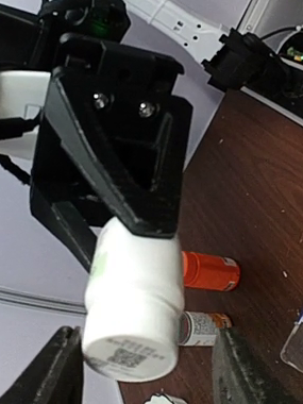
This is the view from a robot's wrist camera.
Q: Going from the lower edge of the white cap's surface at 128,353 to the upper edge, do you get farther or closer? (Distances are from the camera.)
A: Closer.
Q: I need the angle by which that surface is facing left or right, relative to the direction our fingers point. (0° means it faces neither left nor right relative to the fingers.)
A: 1 degree left.
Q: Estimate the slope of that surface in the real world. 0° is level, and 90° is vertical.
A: 73 degrees.
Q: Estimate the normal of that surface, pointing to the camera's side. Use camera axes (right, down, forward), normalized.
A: x=-0.01, y=0.51, z=-0.86
